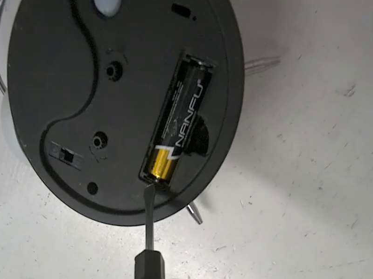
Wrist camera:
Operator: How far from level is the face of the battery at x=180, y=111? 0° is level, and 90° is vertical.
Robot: 0 degrees
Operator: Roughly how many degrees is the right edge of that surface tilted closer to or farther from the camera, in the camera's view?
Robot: 6 degrees closer
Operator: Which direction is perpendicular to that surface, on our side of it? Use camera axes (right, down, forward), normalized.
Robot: (-0.09, 0.03, -1.00)
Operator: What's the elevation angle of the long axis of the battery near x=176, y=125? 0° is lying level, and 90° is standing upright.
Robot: 0 degrees
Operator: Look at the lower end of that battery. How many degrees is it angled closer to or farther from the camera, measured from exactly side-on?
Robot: 2 degrees farther
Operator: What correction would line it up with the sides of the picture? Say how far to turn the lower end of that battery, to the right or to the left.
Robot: Turn it 19 degrees right
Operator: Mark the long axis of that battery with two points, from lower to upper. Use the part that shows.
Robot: x=156, y=182 and x=199, y=60
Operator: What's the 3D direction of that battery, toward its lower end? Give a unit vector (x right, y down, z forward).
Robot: (-0.35, 0.93, 0.06)
